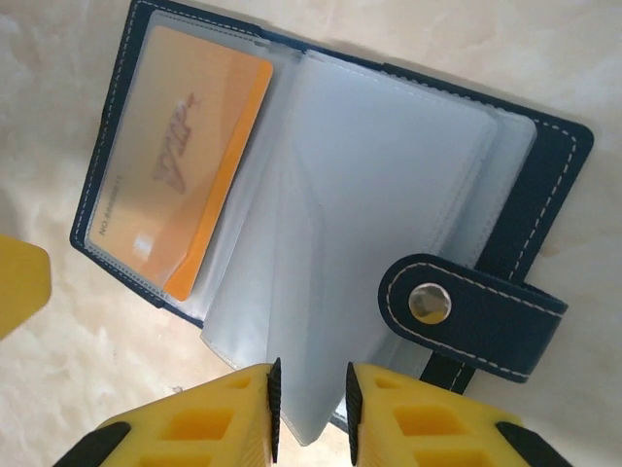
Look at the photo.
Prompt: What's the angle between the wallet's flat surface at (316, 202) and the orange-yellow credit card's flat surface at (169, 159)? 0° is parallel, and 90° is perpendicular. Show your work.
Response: Normal (right, down, forward): (-0.45, -0.02, -0.90)
Other normal: (-0.42, 0.01, -0.91)
Result: 3°

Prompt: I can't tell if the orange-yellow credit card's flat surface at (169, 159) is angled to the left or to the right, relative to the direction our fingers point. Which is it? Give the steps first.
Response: Normal (right, down, forward): (-0.42, 0.01, -0.91)
Fingers: (0.00, -0.42, 0.91)
Result: Left

